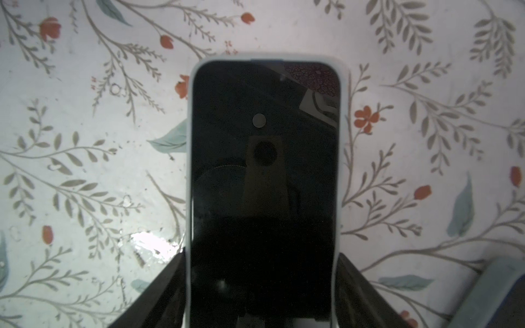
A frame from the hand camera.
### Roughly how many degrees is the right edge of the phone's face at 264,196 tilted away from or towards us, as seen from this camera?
1° away

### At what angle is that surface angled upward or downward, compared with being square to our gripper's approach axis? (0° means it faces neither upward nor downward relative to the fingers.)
27° up

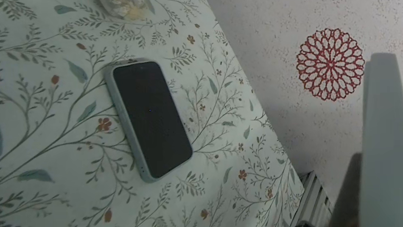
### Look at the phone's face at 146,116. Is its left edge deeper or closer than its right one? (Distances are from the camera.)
closer

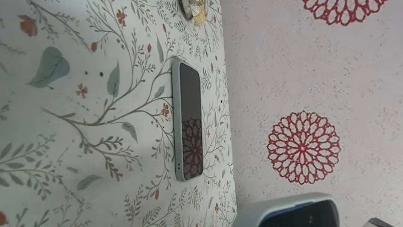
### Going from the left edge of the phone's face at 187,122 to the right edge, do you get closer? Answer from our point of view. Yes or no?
no

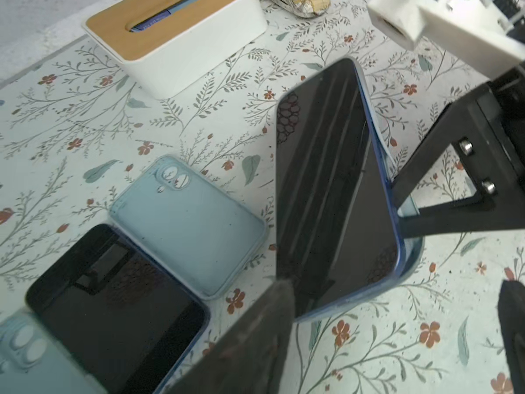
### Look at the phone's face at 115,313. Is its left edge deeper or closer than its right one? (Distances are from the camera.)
deeper

